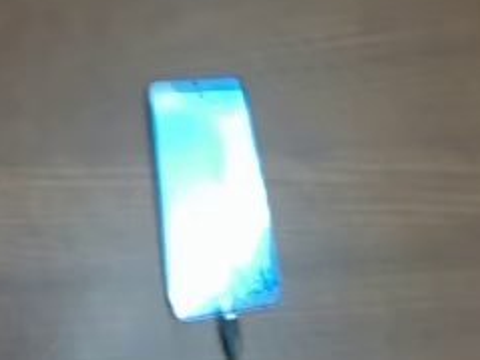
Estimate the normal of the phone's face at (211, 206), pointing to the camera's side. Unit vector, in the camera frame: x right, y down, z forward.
x=0.22, y=-0.24, z=-0.94
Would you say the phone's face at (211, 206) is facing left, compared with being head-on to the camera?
nope
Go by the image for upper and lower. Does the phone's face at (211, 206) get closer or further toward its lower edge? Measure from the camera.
closer
